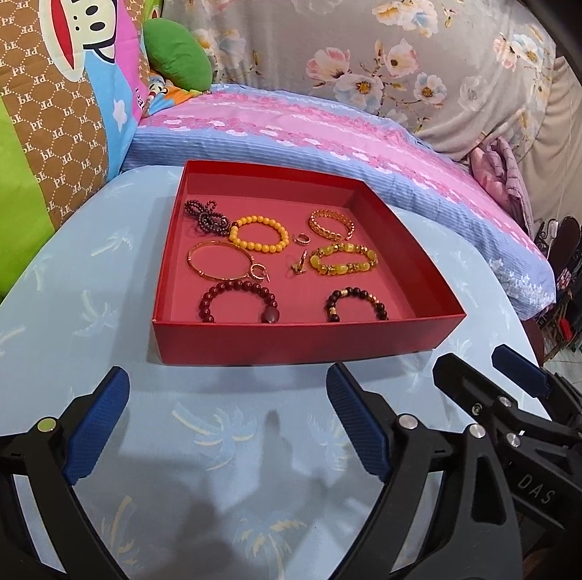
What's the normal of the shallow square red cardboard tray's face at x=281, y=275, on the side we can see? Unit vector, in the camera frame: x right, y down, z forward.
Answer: (0.25, -0.68, -0.69)
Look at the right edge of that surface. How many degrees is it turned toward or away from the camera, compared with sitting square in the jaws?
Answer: Away by 4°
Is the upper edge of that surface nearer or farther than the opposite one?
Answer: Farther
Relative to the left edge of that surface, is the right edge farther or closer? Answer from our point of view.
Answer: Farther
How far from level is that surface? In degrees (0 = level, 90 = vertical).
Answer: 1°
